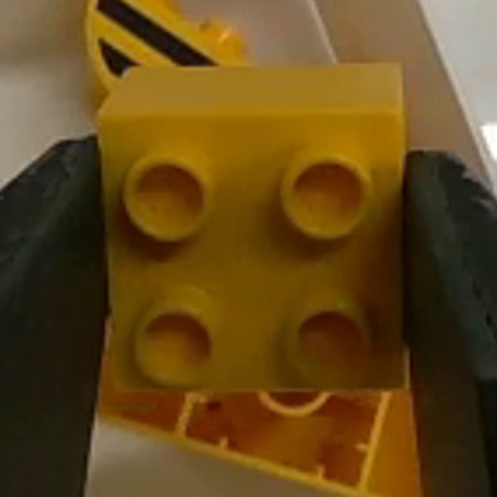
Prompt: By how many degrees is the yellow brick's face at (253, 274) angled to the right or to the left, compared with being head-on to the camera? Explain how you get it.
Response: Normal (right, down, forward): x=-0.09, y=0.32, z=-0.94
Result: To the left by 5 deg.

